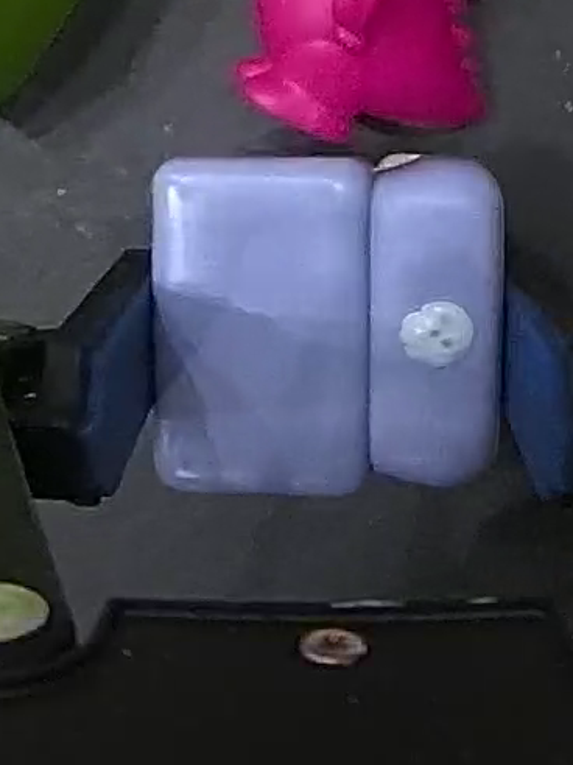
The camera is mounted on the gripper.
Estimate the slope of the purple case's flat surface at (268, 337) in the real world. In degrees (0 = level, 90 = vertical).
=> 4°
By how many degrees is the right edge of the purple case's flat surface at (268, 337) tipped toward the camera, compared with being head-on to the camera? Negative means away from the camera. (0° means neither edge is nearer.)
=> 8
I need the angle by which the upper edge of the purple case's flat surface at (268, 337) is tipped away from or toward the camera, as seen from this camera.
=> toward the camera by 13°
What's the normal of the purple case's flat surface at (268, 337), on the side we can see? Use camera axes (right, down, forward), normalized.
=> (-0.12, 0.25, -0.96)
